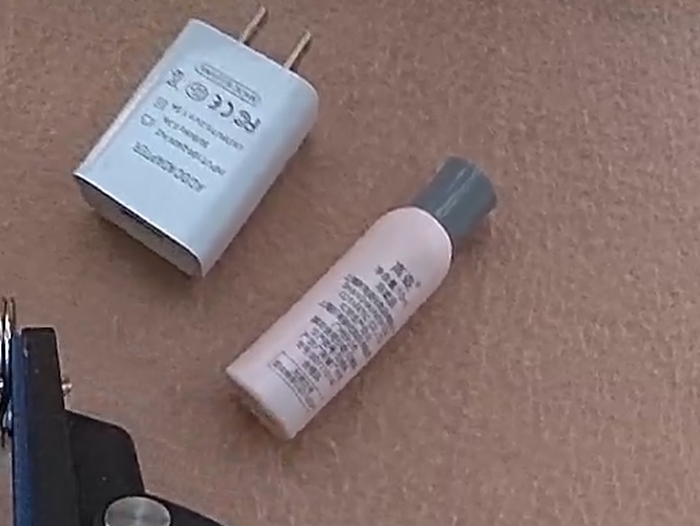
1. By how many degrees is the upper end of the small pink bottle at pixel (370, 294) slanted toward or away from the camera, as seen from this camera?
Away by 23 deg
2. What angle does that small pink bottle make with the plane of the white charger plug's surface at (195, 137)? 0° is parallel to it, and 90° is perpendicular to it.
6 deg
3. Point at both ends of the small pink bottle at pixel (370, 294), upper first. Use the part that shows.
(481, 170) and (252, 411)
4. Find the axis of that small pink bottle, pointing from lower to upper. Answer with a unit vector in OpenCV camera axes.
x=0.66, y=-0.65, z=0.38
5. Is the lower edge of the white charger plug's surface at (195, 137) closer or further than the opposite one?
Closer
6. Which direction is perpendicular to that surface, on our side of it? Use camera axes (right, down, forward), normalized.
x=0.14, y=-0.27, z=-0.95
